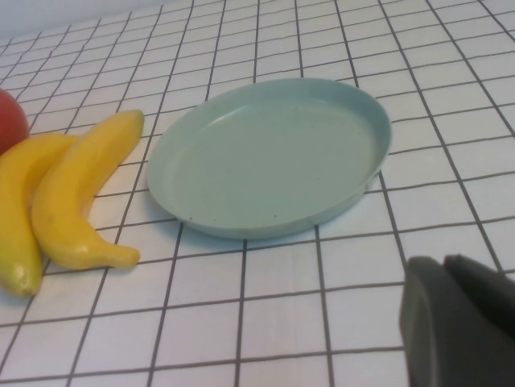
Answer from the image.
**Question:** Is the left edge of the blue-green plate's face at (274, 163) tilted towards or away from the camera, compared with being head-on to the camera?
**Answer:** Away.

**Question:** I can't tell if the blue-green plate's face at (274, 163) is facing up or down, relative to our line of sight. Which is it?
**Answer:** Up.

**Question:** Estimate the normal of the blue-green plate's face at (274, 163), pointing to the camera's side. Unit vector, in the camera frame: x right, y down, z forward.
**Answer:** (-0.20, -0.74, -0.64)

